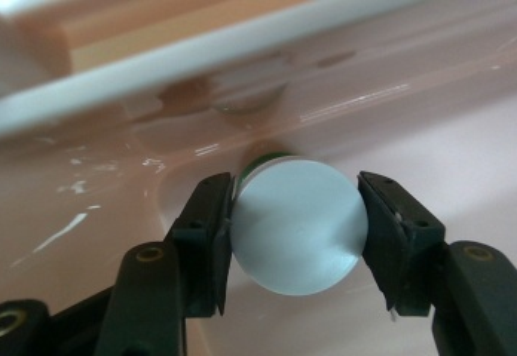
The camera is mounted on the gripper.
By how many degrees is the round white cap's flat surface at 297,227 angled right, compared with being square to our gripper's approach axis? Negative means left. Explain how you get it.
Normal (right, down, forward): [0.03, 0.10, -1.00]
Fingers: [0.02, -0.32, 0.95]
Result: 3
